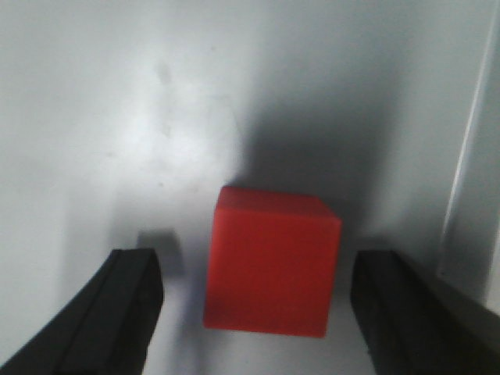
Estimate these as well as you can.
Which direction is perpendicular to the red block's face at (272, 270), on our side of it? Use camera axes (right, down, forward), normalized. (0.01, 0.11, -0.99)
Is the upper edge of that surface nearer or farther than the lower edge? nearer
